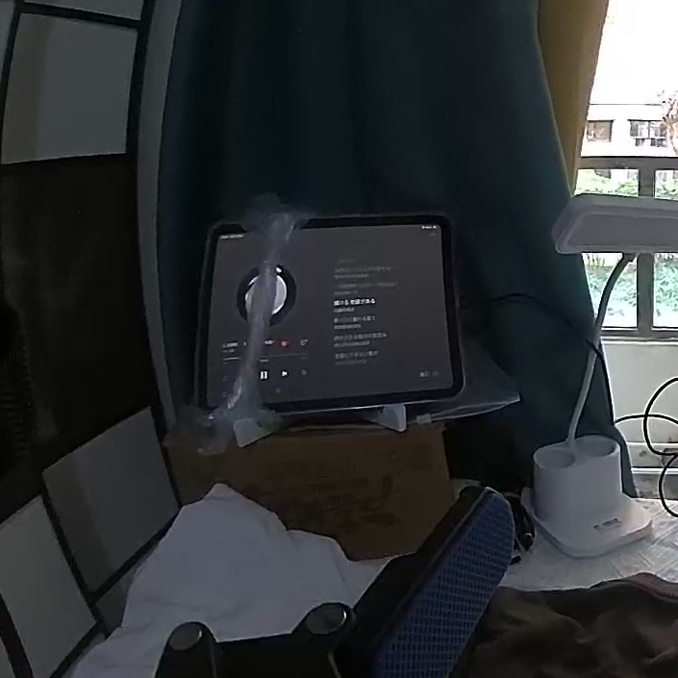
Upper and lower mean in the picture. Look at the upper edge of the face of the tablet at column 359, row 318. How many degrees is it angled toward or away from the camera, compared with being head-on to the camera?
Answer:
23° away.
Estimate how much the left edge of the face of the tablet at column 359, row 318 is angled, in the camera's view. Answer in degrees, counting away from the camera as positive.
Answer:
4
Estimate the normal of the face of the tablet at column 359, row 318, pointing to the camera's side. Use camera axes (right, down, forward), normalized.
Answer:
x=-0.10, y=-0.35, z=-0.93
